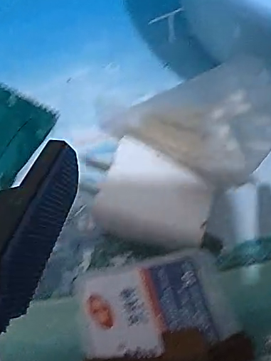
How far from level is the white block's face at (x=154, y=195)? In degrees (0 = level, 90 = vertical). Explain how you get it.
Normal (right, down, forward): x=-0.04, y=-0.40, z=-0.92
Up: x=-0.03, y=-0.45, z=-0.89
Result: 3°
